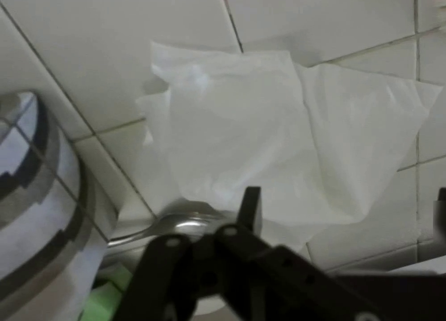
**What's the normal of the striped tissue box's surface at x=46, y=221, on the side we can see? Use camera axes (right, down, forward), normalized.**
[0.96, -0.26, -0.12]

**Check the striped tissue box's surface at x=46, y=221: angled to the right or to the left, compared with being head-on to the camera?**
right

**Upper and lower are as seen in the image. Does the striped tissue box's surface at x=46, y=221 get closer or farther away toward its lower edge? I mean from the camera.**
closer

